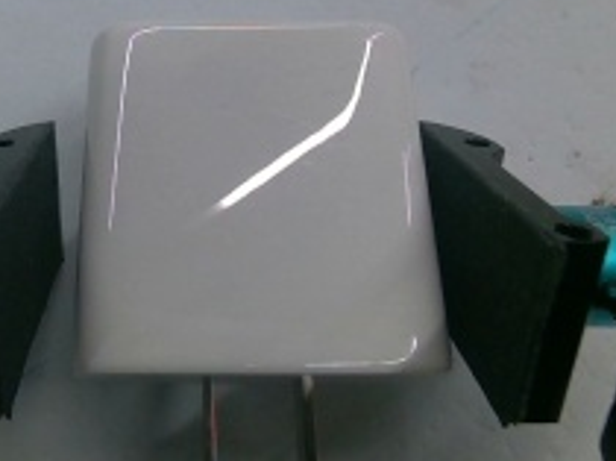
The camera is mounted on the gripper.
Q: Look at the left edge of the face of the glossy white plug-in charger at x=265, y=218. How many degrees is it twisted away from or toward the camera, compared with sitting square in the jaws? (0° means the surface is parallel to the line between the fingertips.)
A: 1° away.
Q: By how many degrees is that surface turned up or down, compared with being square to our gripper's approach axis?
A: 38° up.
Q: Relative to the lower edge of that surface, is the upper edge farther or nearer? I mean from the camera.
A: Farther.
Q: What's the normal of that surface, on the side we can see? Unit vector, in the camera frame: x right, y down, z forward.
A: (0.18, -0.26, -0.95)
